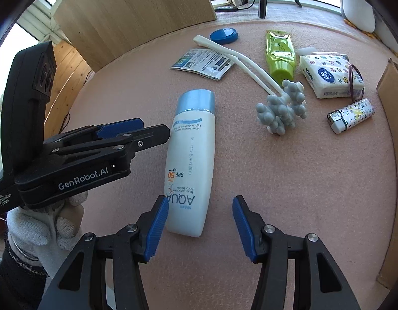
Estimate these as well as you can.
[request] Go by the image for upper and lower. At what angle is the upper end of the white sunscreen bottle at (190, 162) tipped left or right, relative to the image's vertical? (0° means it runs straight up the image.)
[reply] 4 degrees right.
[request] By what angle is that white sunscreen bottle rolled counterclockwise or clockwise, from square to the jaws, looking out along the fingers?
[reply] 3 degrees clockwise.
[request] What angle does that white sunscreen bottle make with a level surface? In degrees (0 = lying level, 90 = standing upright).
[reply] 5 degrees.
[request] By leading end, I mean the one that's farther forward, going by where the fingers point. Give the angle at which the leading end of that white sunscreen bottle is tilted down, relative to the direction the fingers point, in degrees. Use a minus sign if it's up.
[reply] -63
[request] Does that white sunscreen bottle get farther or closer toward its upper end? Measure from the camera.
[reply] Farther.
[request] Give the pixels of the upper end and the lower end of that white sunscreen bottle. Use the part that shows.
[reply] (196, 88) and (186, 236)
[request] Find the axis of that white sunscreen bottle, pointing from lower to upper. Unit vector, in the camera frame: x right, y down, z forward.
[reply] [0.06, -0.97, 0.24]
